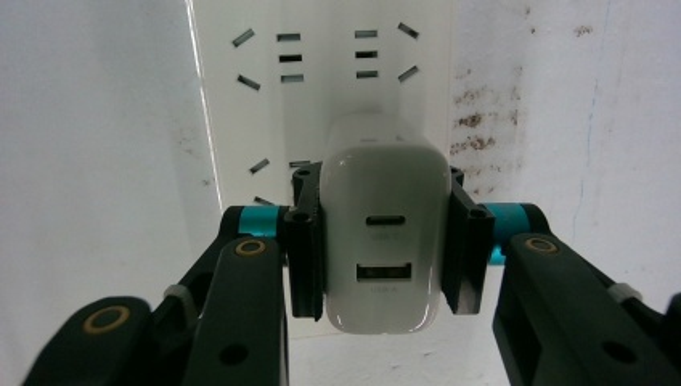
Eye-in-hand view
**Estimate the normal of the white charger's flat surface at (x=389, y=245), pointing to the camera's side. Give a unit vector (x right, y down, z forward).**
x=0.03, y=0.31, z=-0.95

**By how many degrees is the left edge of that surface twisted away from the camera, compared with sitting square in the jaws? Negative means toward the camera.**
-2

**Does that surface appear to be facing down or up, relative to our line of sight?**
down

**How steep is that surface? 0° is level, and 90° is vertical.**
5°

